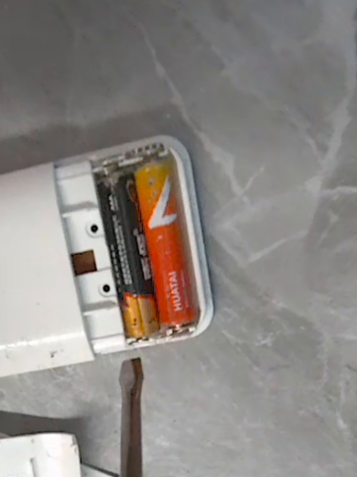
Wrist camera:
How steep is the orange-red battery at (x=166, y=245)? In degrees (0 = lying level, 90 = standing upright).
0°.
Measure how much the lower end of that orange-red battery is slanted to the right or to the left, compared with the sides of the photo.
9° to the right.
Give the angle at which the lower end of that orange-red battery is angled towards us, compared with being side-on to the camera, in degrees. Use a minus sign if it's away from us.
-2
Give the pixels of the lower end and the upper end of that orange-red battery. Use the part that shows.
(x=178, y=327) and (x=153, y=160)
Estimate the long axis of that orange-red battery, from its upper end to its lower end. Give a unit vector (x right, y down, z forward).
(0.17, 0.99, 0.02)
